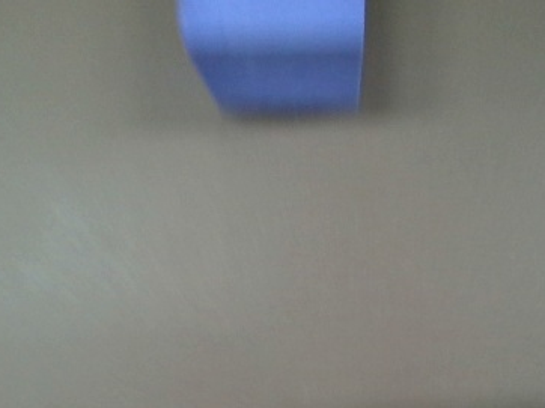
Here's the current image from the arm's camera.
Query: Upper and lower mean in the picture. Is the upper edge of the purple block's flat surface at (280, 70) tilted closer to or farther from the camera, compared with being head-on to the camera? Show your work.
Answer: Normal (right, down, forward): (-0.02, 0.97, -0.22)
Result: Closer.
